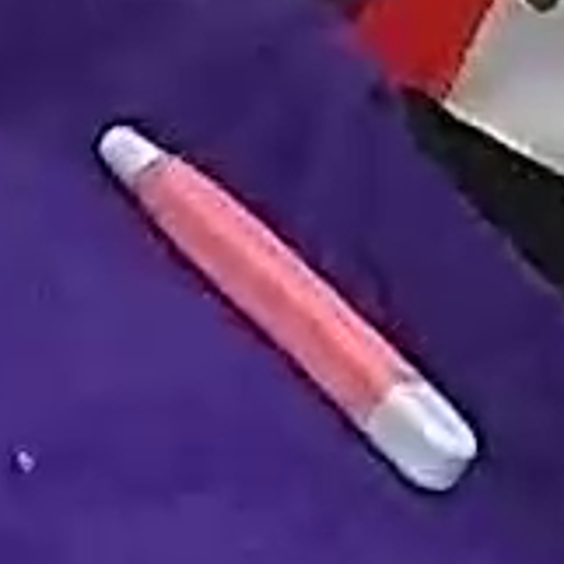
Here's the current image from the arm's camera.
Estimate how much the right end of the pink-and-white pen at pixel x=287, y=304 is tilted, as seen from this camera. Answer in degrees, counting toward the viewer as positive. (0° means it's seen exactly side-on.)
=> 28
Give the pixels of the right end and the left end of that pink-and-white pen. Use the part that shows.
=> x=462, y=482 and x=103, y=136
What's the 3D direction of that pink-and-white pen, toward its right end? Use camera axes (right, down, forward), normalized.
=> x=0.66, y=0.58, z=-0.48
